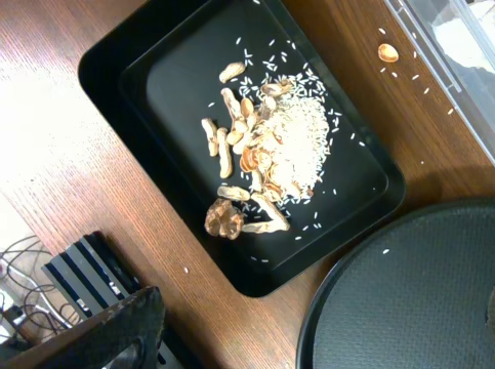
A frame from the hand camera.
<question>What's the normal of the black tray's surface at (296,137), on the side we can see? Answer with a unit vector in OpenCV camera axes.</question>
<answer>[-0.27, 0.11, -0.96]</answer>
